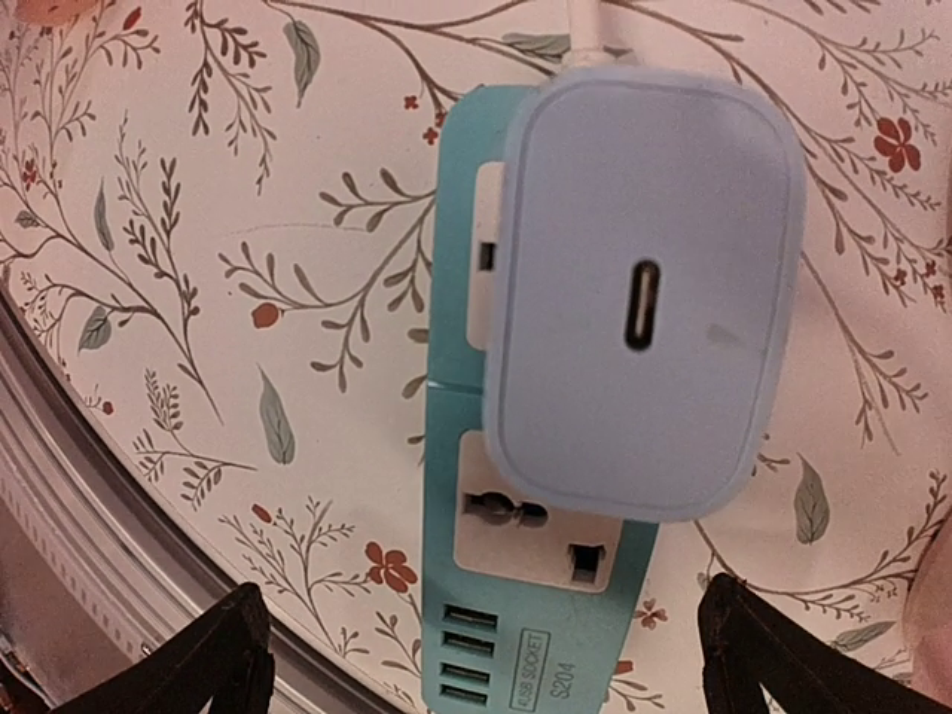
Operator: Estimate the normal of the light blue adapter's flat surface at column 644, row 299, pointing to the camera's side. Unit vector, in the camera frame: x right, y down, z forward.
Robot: (-0.29, 0.22, -0.93)
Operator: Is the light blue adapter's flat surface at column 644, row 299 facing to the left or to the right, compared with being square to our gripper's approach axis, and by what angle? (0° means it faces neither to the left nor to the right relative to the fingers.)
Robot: left by 17 degrees
